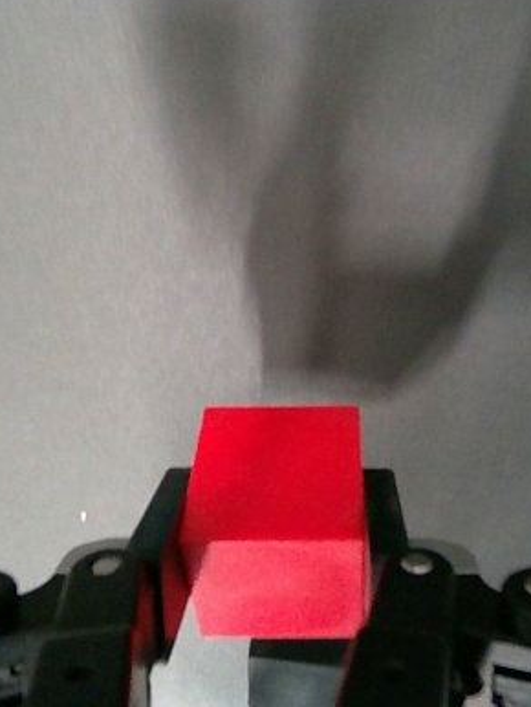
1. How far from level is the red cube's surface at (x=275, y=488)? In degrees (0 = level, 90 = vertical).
87 degrees
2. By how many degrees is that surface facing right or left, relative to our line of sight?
4 degrees left
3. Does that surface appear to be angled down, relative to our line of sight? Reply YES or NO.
NO
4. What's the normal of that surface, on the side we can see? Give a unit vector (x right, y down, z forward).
x=-0.06, y=-0.73, z=-0.68
